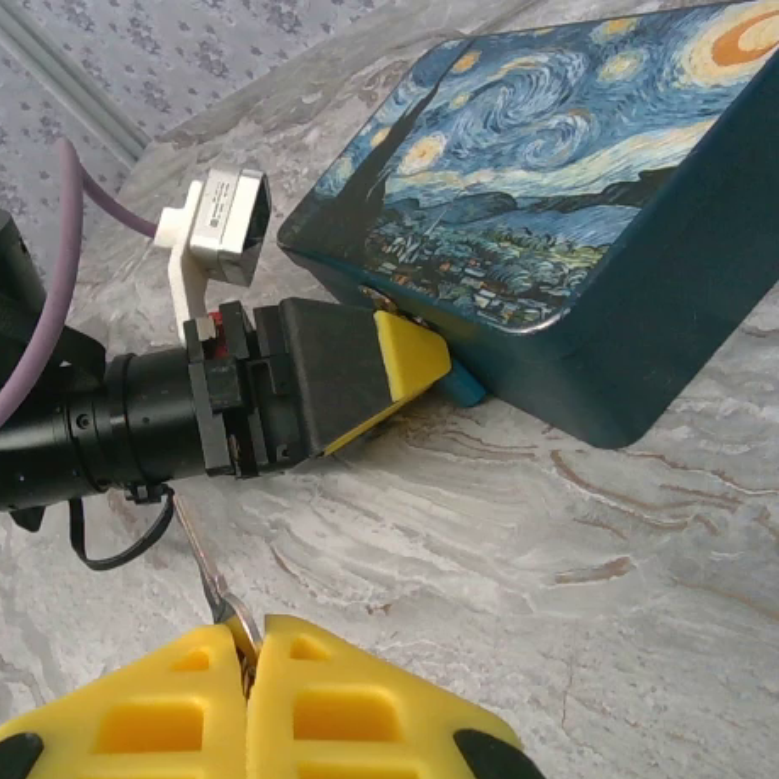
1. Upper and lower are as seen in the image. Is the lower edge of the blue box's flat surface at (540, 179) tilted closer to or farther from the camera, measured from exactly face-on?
closer
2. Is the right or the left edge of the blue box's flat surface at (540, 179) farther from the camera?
left
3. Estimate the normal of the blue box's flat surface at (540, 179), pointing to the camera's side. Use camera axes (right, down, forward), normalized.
[-0.52, -0.53, -0.67]
